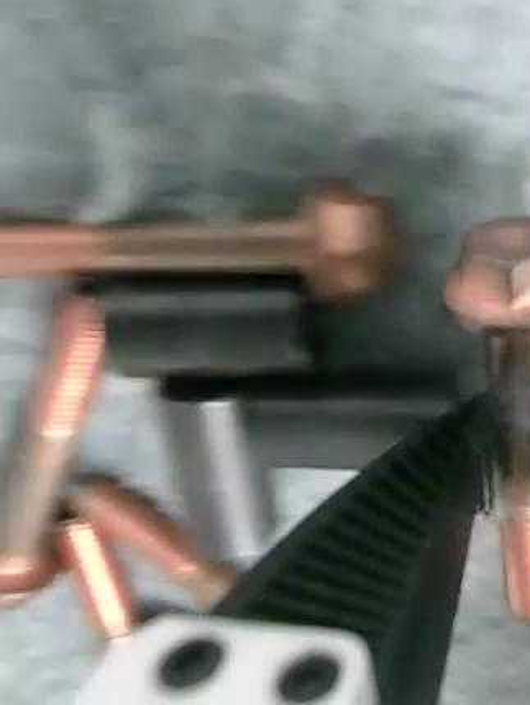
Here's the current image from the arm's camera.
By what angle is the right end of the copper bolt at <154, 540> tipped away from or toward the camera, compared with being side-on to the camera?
4 deg away from the camera
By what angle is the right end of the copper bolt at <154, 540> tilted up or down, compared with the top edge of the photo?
38 deg down
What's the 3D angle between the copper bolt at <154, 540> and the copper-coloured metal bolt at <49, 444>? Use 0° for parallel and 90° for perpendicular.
69 deg
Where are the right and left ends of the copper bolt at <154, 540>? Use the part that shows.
<225, 594> and <80, 483>
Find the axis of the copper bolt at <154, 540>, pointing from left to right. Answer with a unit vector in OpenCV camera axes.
[0.73, 0.68, 0.01]
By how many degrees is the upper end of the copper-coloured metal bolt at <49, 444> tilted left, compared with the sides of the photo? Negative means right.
-14
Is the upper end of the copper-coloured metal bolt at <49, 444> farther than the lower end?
No
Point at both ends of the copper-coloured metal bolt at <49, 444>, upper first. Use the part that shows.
<87, 297> and <10, 605>
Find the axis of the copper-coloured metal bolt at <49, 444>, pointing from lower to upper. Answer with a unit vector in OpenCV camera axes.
[0.28, -0.81, -0.51]
